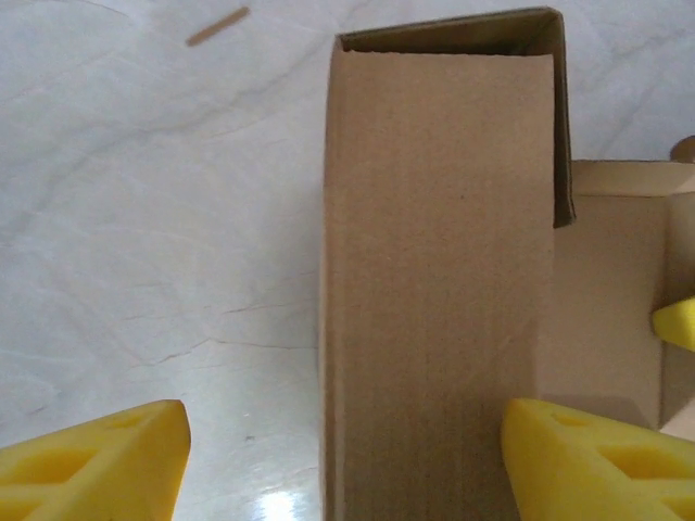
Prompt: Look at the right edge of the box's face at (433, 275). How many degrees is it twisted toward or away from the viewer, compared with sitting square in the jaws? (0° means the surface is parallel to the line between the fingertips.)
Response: 4 degrees away from the viewer

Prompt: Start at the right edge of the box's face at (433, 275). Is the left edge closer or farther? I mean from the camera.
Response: Closer

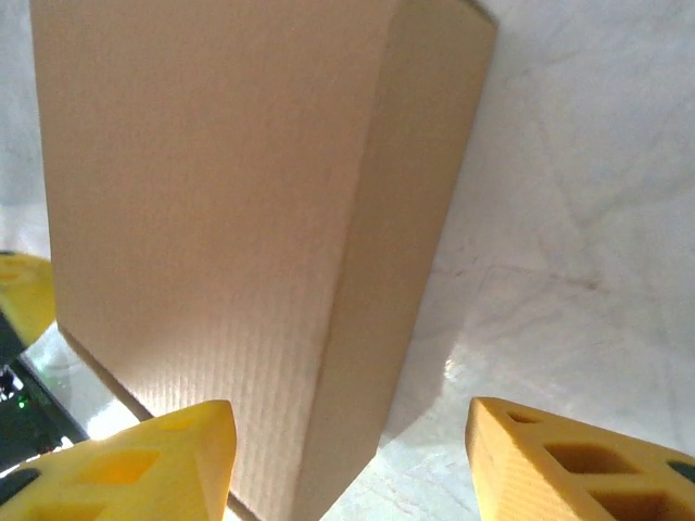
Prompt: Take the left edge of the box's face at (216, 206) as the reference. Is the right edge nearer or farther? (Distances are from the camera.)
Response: Nearer

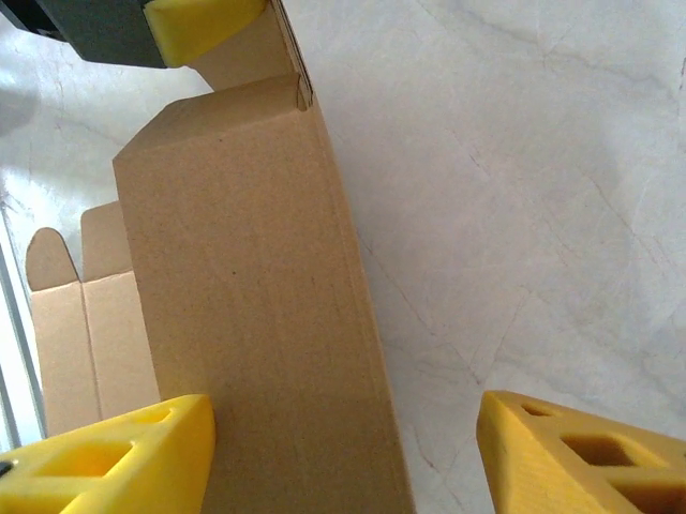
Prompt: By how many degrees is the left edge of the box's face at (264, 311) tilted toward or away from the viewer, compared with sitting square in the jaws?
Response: 5 degrees away from the viewer

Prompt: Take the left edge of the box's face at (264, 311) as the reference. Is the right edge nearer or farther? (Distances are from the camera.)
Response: Nearer

